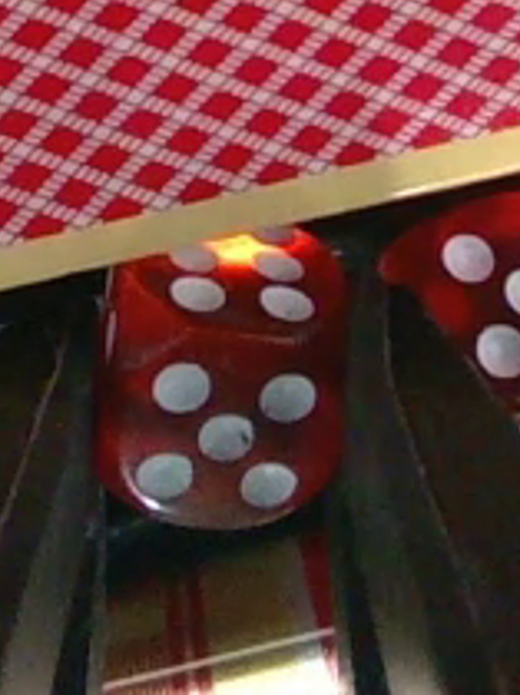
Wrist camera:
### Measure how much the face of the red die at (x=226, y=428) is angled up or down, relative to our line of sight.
Down by 30 deg.

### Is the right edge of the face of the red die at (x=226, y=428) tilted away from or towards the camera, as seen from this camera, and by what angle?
Away by 7 deg.

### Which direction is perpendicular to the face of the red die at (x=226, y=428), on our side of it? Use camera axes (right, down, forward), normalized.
[0.13, 0.44, -0.89]

